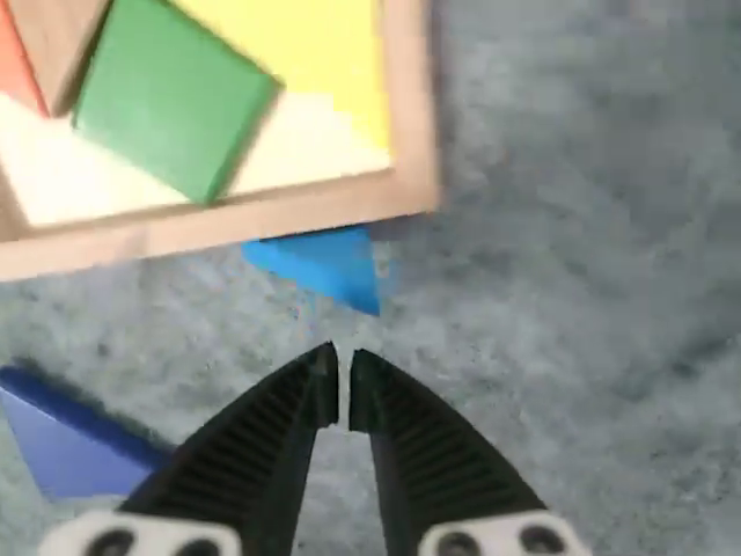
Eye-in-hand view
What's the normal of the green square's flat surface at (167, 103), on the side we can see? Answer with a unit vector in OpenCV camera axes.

(-0.02, 0.44, -0.90)

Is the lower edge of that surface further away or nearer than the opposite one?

further away

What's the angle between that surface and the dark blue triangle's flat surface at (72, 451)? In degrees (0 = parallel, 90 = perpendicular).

3°

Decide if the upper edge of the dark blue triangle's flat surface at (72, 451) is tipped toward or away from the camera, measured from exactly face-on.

toward

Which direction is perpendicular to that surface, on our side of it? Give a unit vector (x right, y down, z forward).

(-0.04, 0.39, -0.92)

